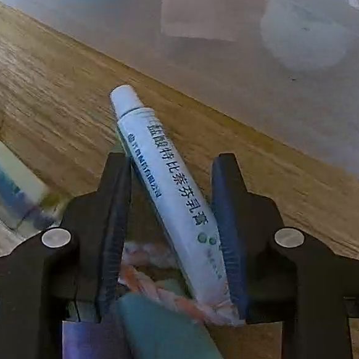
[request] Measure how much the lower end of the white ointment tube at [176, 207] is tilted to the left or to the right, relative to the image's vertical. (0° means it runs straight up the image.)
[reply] right by 24°
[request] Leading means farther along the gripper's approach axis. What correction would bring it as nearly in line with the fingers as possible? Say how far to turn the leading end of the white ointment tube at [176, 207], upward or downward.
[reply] turn it down by 39°
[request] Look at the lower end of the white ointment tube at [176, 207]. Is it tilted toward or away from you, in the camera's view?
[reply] toward
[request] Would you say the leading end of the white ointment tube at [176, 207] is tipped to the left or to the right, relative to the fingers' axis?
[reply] left
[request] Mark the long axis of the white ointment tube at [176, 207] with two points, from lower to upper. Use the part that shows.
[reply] [233, 327] and [123, 84]
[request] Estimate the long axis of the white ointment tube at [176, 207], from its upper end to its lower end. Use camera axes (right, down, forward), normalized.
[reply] (0.40, 0.87, -0.30)
